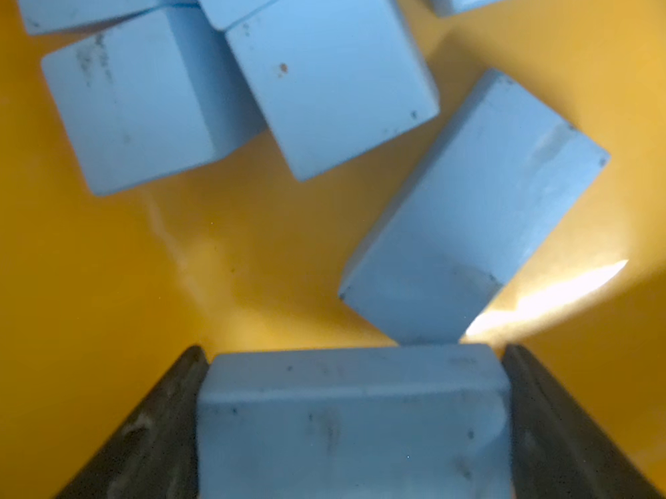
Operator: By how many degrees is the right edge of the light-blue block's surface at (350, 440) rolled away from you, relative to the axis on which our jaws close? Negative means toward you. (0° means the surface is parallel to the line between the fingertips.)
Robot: 0
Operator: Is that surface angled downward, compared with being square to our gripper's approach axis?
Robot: no
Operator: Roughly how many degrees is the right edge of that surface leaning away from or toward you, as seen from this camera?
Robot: 1° toward me
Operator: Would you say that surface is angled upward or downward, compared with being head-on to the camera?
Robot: downward
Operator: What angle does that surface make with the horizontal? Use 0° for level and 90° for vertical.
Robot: 14°
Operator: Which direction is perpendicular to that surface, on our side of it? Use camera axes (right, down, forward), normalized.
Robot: [-0.05, 0.25, -0.97]
